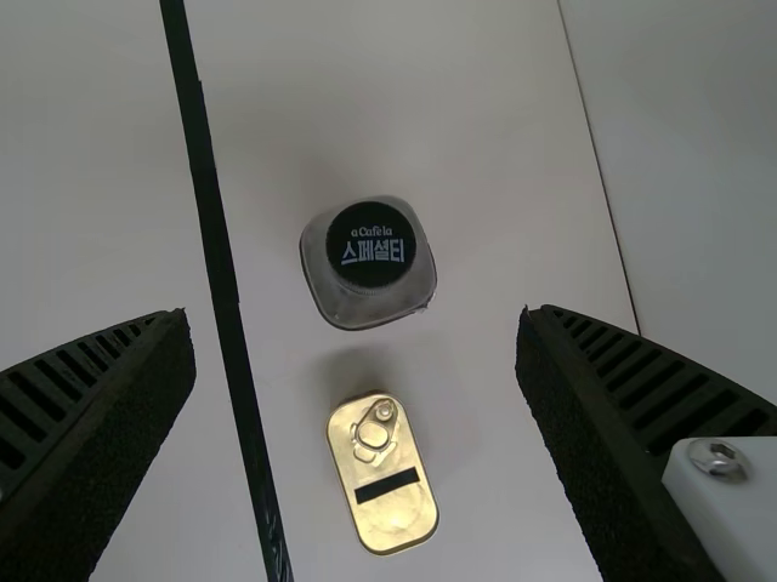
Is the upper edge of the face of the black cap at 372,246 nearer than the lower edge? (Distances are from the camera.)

No.

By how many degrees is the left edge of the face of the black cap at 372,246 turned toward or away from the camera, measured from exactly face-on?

Toward by 1°.

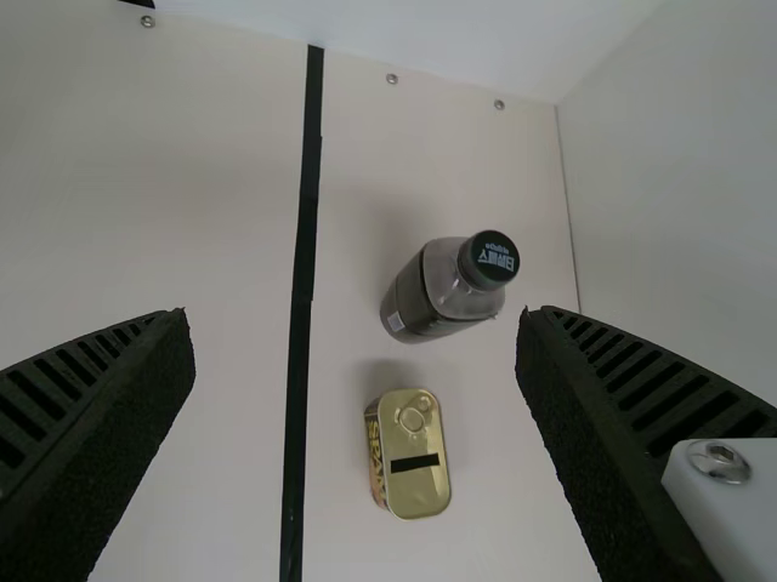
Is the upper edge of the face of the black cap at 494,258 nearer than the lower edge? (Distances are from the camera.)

No.

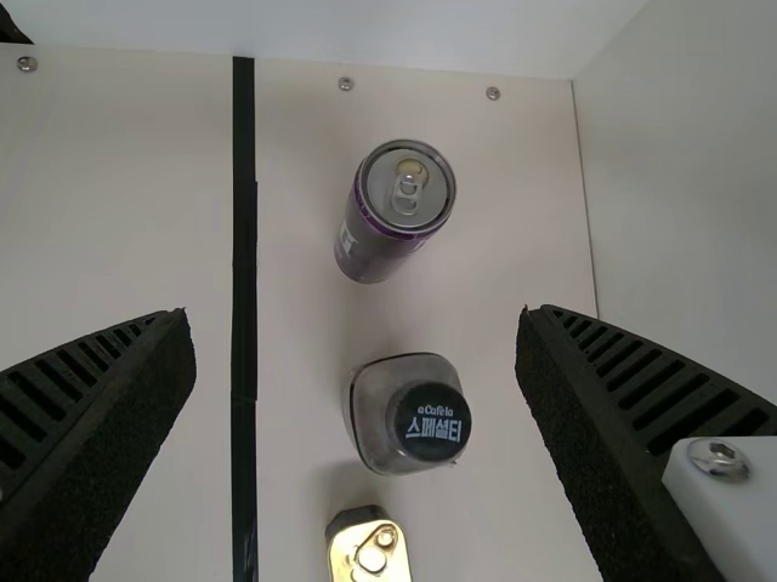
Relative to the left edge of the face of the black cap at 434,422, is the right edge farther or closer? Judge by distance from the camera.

Farther.

